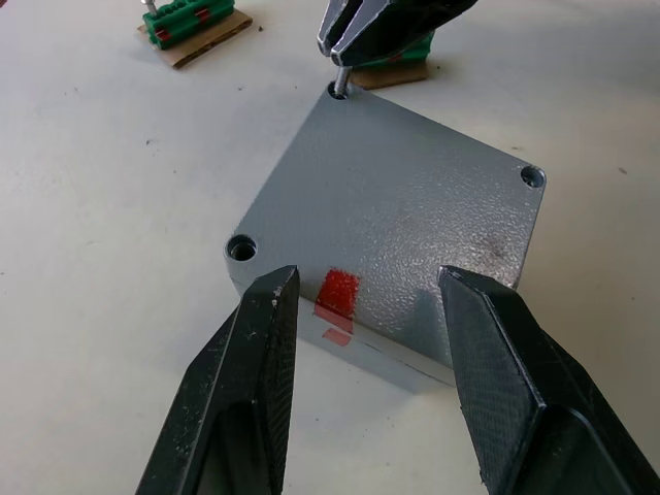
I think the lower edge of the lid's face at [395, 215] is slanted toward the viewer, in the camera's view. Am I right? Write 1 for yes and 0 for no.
1
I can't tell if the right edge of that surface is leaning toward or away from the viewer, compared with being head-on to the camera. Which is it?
Away
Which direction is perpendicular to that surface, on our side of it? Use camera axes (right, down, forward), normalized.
(0.10, -0.37, -0.92)
